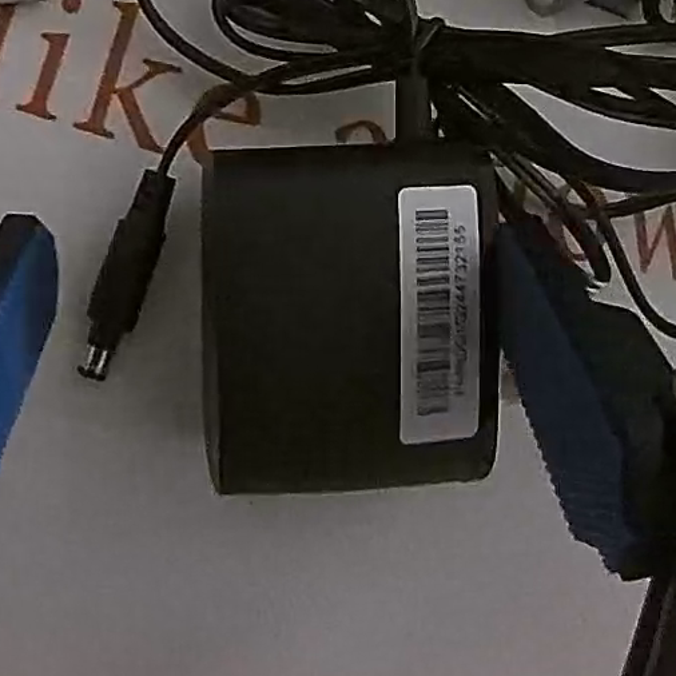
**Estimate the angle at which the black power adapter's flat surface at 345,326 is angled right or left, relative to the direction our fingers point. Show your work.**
Normal (right, down, forward): x=0.11, y=0.15, z=-0.98
Fingers: x=-0.08, y=-0.61, z=0.79
Result: Right by 1 deg.

